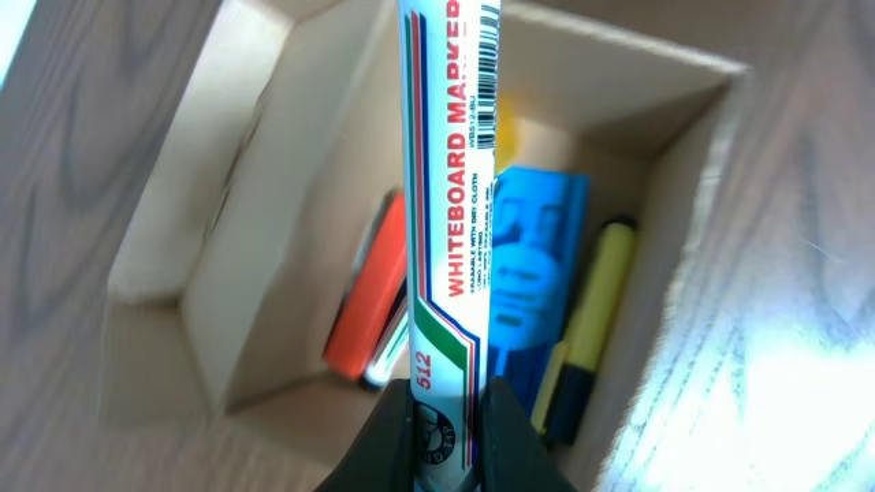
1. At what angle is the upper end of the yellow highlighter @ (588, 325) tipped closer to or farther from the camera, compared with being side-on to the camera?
15 deg farther.
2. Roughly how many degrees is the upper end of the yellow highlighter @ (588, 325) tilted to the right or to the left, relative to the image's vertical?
20 deg right.
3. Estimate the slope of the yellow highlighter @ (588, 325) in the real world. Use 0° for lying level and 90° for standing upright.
14 deg.
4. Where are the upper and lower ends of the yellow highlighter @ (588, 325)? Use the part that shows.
(628, 217) and (547, 436)
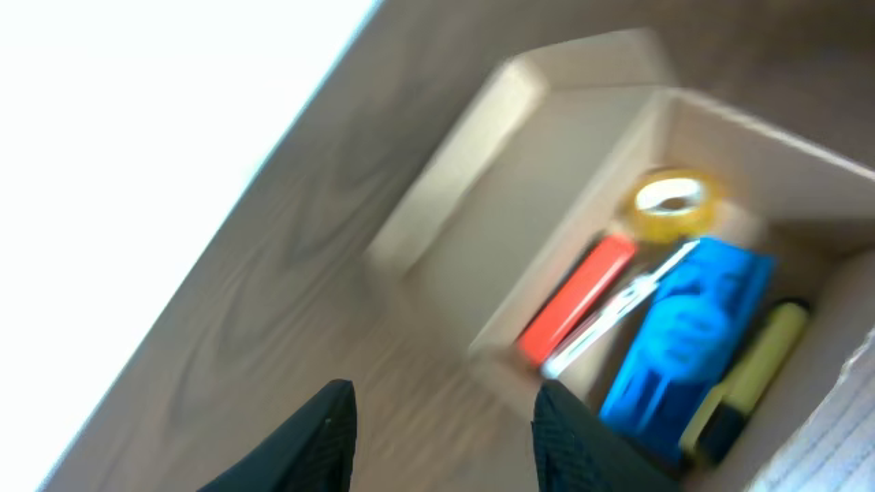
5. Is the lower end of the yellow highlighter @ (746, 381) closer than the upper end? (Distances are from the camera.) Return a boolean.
True
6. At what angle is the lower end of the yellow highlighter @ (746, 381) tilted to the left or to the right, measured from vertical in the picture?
35 deg left.
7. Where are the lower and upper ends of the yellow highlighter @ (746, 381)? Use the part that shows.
(692, 458) and (803, 301)
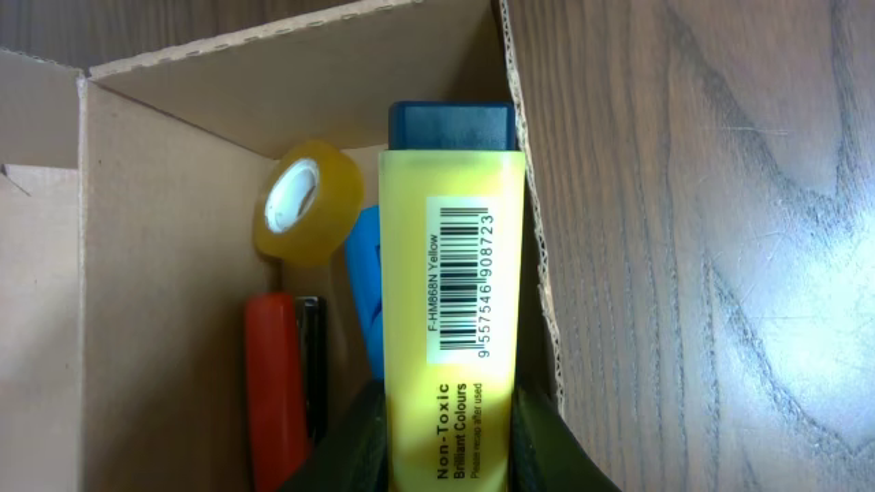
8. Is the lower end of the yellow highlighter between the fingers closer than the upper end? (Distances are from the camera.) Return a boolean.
False
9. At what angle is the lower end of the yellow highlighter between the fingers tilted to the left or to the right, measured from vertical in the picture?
1 deg right.
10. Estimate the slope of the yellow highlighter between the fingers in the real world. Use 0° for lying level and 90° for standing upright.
13 deg.
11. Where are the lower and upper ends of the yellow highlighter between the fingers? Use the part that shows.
(457, 491) and (449, 102)
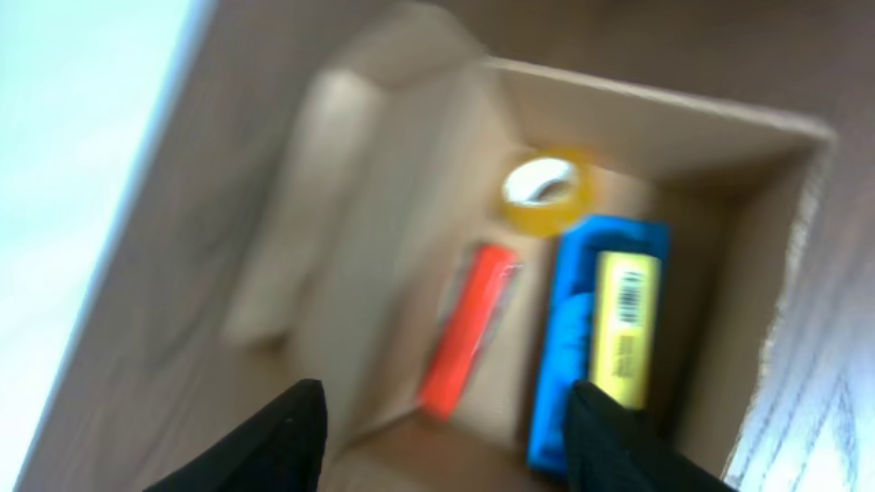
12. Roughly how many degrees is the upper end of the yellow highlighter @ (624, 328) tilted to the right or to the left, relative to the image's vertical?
5 deg right.
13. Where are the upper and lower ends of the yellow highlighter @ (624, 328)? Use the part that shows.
(630, 253) and (616, 406)
